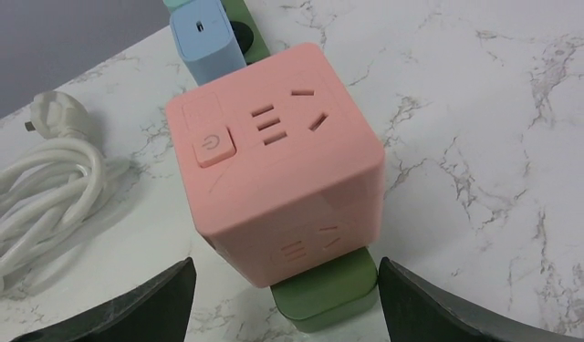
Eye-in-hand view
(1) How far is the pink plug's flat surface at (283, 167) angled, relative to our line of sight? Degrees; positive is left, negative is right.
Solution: 13
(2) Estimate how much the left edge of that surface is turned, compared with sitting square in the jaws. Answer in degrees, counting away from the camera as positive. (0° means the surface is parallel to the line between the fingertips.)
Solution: 10
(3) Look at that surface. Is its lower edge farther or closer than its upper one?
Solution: Closer.
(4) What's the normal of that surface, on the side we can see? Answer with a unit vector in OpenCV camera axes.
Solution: [-0.16, -0.53, -0.83]
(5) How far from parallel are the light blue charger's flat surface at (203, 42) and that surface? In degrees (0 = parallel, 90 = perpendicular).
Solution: 3 degrees.
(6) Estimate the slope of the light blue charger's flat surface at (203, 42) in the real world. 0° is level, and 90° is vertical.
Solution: 3 degrees.
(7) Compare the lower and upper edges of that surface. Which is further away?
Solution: The upper edge.
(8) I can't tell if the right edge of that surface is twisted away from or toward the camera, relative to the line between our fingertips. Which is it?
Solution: Toward the camera.
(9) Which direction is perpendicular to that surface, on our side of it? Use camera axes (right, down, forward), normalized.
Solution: [-0.21, -0.50, -0.84]
